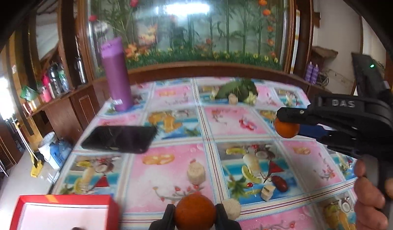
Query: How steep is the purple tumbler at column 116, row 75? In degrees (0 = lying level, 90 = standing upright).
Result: 89°
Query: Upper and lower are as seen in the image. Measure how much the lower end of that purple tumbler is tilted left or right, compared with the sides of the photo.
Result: 11° right
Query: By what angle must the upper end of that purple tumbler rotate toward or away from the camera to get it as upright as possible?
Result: 0°
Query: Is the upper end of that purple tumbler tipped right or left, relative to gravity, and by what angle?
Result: 1° right
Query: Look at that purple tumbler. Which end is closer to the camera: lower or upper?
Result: upper
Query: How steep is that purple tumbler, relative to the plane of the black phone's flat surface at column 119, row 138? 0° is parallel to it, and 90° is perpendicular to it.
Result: 87°
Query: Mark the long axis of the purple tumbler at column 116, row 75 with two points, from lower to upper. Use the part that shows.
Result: column 124, row 111 and column 110, row 39
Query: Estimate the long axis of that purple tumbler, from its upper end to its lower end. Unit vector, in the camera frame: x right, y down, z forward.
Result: x=-0.01, y=0.88, z=0.47
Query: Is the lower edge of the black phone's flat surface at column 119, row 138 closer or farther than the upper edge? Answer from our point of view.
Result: closer
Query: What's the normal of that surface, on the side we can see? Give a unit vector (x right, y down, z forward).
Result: x=0.05, y=-0.86, z=-0.50
